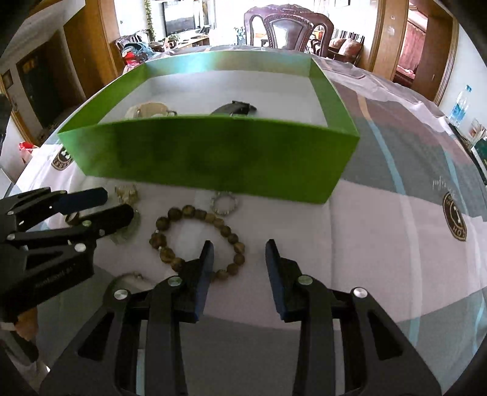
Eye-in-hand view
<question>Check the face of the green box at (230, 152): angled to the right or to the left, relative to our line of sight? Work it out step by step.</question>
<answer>Normal (right, down, forward): x=-0.16, y=0.83, z=-0.54
Result: To the left.</answer>
